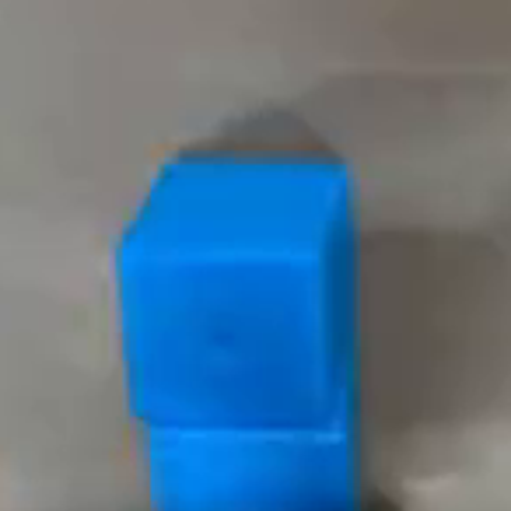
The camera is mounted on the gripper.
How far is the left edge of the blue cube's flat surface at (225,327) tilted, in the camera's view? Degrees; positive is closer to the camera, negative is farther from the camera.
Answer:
-8
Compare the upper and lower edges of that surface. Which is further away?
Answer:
The lower edge.
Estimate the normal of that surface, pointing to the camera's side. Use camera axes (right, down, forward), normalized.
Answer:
(-0.10, 0.43, -0.90)
